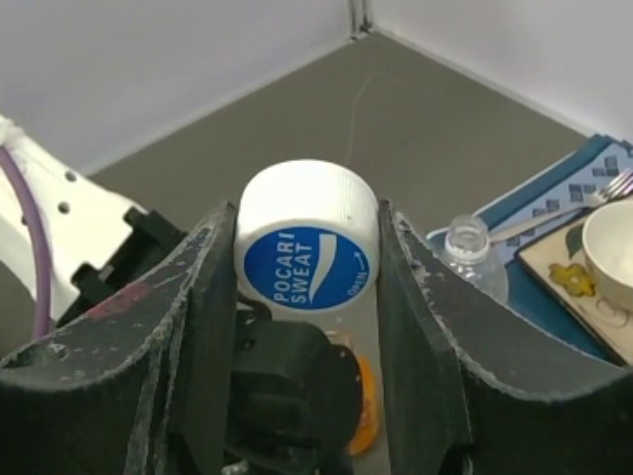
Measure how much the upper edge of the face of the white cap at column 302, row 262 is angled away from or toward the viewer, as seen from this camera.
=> 47 deg toward the viewer
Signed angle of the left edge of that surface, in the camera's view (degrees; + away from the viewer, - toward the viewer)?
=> 4
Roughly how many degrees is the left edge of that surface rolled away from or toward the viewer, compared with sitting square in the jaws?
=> 2 deg away from the viewer
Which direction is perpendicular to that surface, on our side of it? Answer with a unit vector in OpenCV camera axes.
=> x=-0.03, y=0.71, z=-0.70
